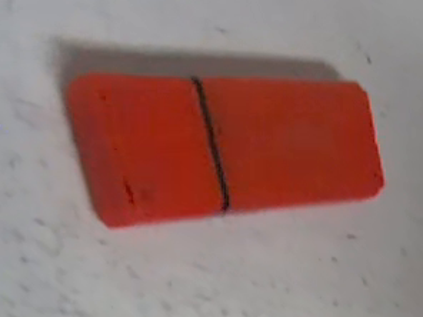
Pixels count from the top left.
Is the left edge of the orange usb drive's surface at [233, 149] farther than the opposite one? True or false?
false
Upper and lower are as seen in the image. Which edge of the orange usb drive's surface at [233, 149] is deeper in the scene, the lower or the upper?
the upper edge
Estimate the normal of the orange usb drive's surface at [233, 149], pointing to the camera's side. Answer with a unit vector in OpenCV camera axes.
x=0.66, y=-0.20, z=-0.72
